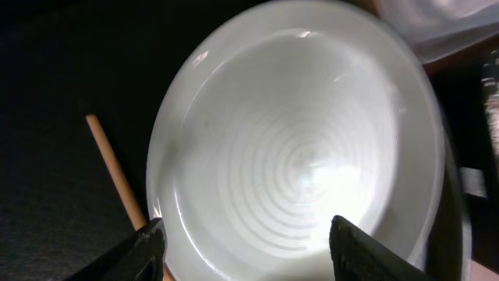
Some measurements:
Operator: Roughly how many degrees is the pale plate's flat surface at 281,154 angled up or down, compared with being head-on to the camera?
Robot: down by 7 deg
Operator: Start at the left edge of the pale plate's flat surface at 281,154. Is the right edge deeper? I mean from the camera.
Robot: yes
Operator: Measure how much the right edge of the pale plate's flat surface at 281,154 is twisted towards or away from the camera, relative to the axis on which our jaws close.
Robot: away from the camera by 19 deg
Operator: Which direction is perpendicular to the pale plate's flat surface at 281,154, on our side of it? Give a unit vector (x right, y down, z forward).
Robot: [0.33, 0.05, -0.94]
